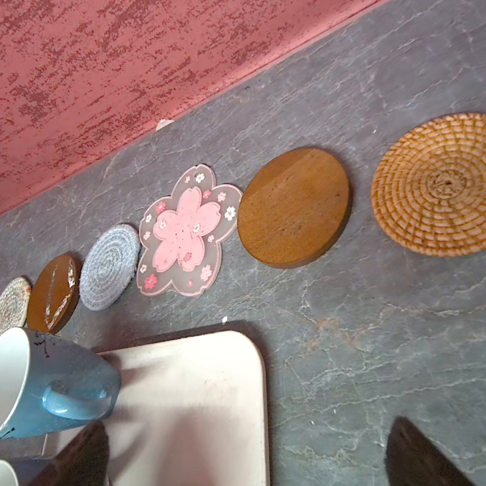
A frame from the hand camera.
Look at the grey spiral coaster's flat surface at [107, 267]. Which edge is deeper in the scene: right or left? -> the left edge
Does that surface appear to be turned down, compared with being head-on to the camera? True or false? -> false
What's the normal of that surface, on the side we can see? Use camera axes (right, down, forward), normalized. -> [-0.52, -0.38, -0.76]
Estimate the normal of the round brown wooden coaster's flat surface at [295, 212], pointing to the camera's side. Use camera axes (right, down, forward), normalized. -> [-0.52, -0.38, -0.76]
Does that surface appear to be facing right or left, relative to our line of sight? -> left
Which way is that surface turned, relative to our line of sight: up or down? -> up
